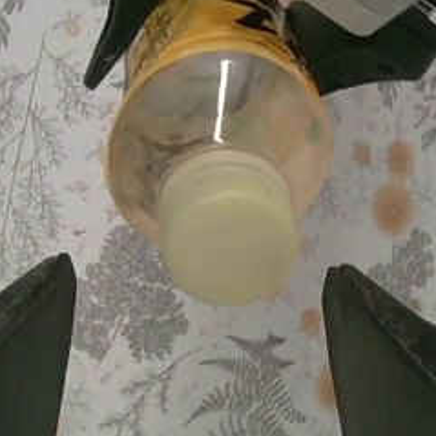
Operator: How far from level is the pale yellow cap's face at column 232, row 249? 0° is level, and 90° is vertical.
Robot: 33 degrees
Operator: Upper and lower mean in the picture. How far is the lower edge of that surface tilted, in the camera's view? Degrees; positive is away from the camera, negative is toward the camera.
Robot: 31
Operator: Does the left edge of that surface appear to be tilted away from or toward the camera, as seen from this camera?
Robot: toward the camera
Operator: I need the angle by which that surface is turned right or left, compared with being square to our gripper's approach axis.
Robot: 7 degrees right
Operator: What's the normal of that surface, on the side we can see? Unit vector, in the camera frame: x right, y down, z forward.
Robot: x=0.12, y=0.47, z=-0.87
